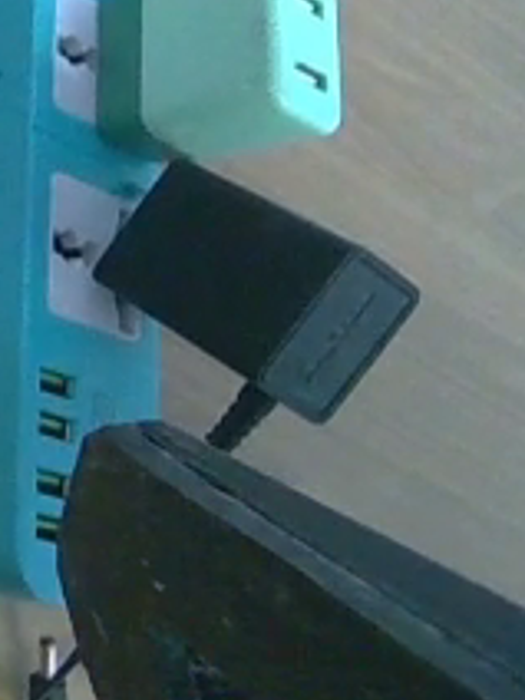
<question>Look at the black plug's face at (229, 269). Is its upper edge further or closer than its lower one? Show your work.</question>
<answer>Normal (right, down, forward): (-0.53, -0.30, -0.80)
Result: Further.</answer>
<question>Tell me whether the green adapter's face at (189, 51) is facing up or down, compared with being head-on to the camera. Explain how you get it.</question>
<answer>Normal (right, down, forward): (-0.49, -0.18, -0.85)
Result: Up.</answer>
